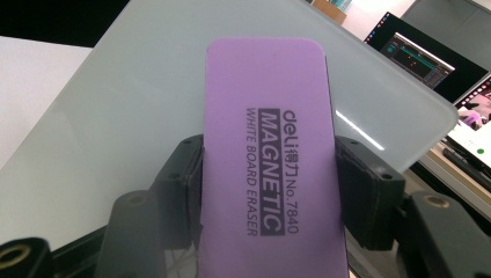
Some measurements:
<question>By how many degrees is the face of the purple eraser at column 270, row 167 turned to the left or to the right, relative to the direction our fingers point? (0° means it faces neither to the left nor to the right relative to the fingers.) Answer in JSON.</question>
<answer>{"direction": "left", "degrees": 2}</answer>
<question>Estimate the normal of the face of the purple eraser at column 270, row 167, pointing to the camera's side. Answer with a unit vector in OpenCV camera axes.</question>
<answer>[-0.01, -0.20, -0.98]</answer>
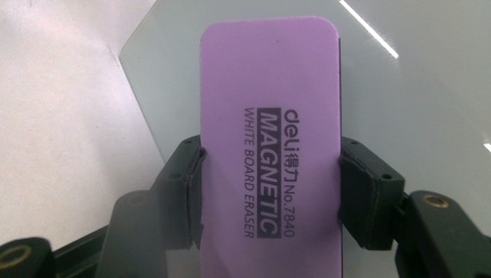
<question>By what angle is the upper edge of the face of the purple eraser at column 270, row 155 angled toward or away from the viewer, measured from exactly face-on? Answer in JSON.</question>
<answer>{"direction": "toward", "degrees": 4}</answer>
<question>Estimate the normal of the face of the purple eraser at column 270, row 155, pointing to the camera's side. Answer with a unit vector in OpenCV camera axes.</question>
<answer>[-0.13, 0.01, -0.99]</answer>
